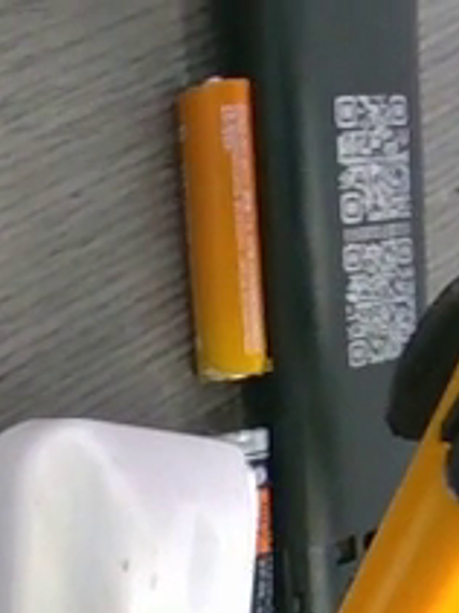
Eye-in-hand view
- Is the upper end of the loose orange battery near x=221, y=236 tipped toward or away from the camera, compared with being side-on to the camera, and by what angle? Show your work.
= Ends: upper x=213, y=78; lower x=229, y=382
Axis, lower to upper (right, down, forward): x=-0.09, y=-0.99, z=0.06
Result: 7 deg away from the camera
